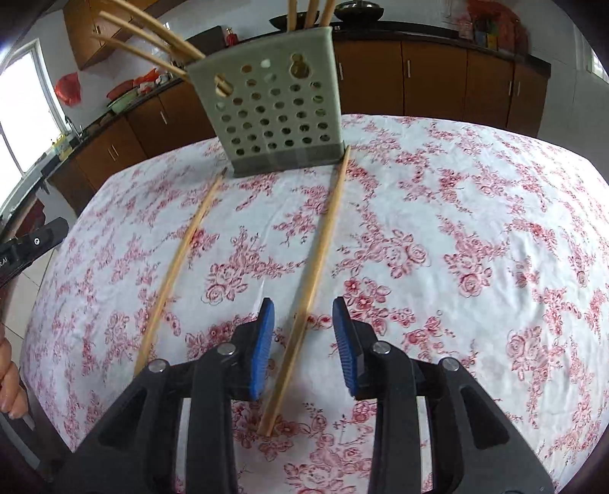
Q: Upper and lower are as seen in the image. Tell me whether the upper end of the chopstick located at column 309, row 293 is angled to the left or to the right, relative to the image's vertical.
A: right
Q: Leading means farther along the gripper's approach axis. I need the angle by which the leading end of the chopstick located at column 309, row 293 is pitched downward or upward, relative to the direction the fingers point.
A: 42 deg up
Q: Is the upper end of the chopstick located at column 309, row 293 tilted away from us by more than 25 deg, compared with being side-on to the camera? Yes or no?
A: yes
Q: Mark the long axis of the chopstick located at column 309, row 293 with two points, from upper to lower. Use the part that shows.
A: column 349, row 146 and column 264, row 436
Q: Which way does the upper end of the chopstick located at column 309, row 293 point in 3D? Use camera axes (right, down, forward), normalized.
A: (0.27, -0.80, 0.54)
